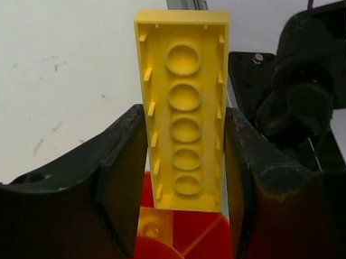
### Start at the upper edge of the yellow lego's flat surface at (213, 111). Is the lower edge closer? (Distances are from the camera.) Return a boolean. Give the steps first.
Normal (right, down, forward): (-0.08, 0.57, -0.82)
Result: false

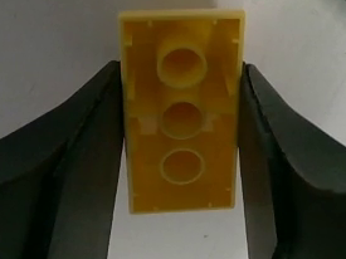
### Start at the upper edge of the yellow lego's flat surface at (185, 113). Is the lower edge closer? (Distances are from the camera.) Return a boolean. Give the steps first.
Normal (right, down, forward): (0.03, 0.46, -0.89)
Result: false

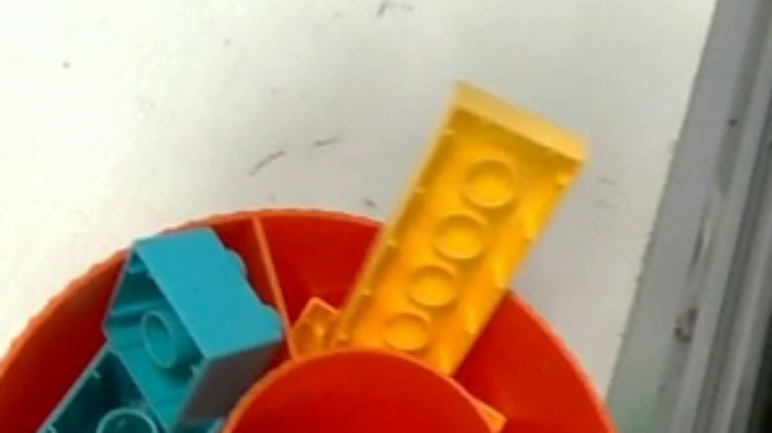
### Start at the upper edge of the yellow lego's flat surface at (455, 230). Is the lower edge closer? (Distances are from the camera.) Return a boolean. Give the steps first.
Normal (right, down, forward): (-0.14, 0.55, -0.82)
Result: false

